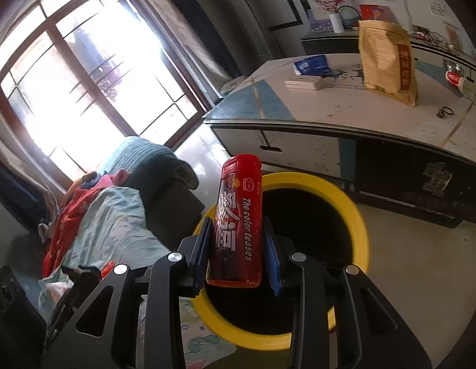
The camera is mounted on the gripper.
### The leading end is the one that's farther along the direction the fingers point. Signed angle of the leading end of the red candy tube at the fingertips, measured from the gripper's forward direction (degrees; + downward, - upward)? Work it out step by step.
Ends: upper (243, 153); lower (234, 288)
Axis, lower to upper (right, down, forward): (0.06, -0.84, 0.54)
Fingers: (-0.01, -0.29, 0.96)
Result: -40

